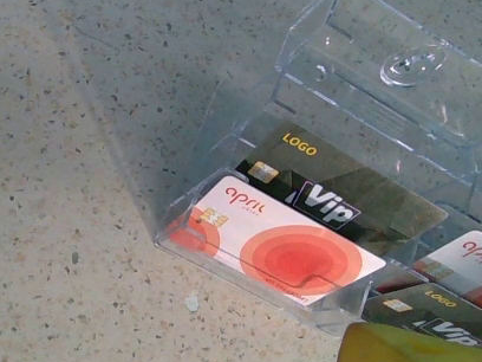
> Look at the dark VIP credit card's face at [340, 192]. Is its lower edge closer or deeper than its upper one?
deeper
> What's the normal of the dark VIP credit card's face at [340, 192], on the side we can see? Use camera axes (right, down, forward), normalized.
[-0.01, 0.63, -0.77]
